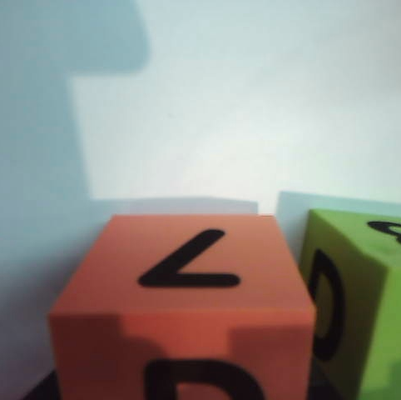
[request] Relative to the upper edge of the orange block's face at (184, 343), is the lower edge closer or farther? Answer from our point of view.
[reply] farther
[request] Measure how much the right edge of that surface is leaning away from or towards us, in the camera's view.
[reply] 2 degrees towards us
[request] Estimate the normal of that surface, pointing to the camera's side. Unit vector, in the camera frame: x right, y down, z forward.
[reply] [0.00, 0.31, -0.95]
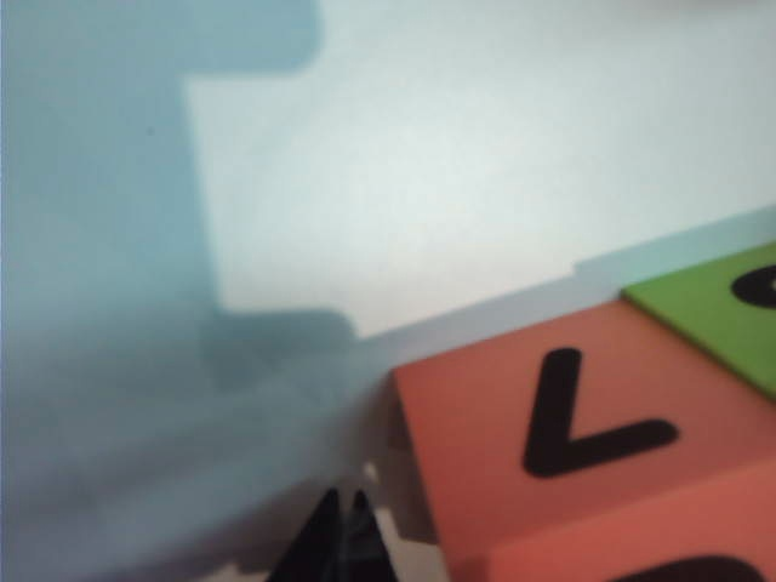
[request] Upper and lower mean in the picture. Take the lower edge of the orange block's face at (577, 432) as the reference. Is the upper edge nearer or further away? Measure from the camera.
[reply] further away
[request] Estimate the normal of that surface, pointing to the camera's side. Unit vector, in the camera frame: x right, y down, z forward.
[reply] [-0.28, -0.90, -0.33]
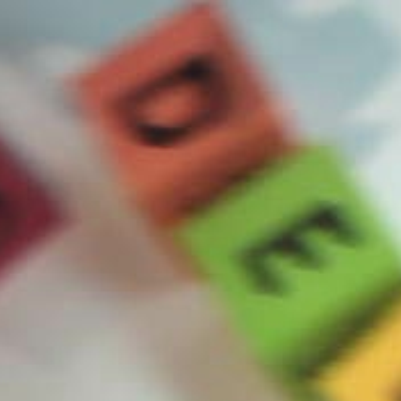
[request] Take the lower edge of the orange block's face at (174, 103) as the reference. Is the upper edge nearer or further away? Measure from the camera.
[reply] further away
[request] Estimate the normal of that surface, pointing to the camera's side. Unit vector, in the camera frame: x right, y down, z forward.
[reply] [-0.32, -0.51, -0.80]
